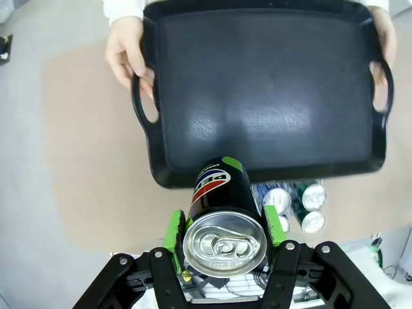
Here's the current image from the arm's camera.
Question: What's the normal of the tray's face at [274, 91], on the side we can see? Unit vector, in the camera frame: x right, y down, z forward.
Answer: [-0.10, 0.20, -0.98]

